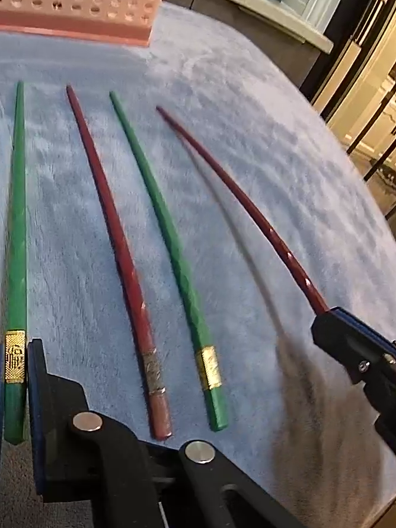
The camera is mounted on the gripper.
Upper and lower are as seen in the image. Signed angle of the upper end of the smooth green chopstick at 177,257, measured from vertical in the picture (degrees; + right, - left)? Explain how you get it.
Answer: Ends: upper 110,91; lower 220,430
Result: -18
